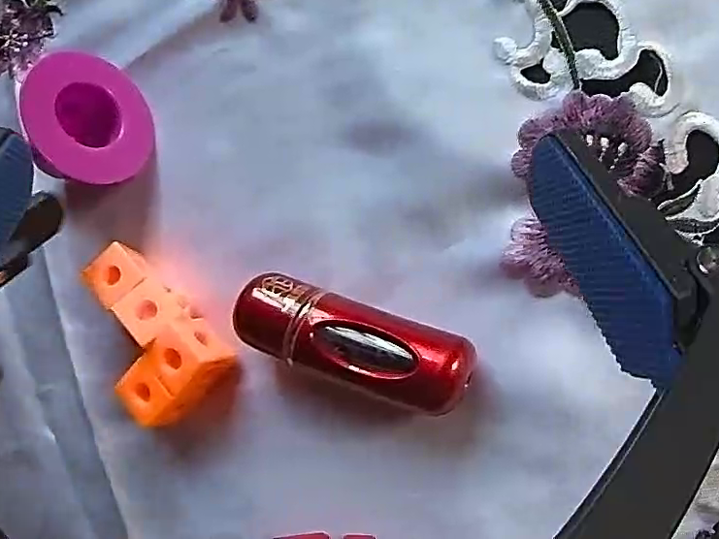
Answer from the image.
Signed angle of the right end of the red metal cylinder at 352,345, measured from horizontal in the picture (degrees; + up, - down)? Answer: -21
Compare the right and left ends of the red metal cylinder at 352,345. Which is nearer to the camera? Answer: The right end
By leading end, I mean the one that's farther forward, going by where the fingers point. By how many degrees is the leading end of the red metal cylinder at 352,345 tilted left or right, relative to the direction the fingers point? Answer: Left by 56 degrees
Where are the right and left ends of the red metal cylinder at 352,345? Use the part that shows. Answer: 468,384 and 238,297
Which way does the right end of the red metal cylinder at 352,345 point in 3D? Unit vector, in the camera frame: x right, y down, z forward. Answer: [0.89, 0.33, -0.33]
